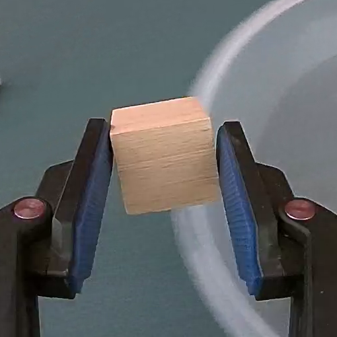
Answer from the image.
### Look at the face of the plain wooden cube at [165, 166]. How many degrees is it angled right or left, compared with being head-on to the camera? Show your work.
Normal (right, down, forward): x=0.05, y=0.49, z=-0.87
Result: Right by 3 deg

